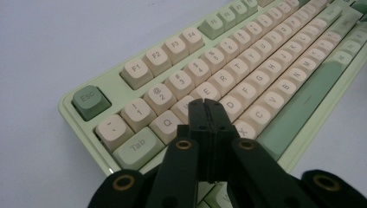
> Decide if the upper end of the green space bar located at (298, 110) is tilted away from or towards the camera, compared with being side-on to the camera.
away from the camera
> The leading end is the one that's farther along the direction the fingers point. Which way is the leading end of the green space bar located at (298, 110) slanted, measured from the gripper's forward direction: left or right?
right
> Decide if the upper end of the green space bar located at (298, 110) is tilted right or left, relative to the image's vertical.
right
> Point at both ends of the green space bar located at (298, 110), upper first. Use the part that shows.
(335, 62) and (265, 152)
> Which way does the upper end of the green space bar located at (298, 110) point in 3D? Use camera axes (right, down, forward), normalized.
x=0.71, y=-0.58, z=0.40
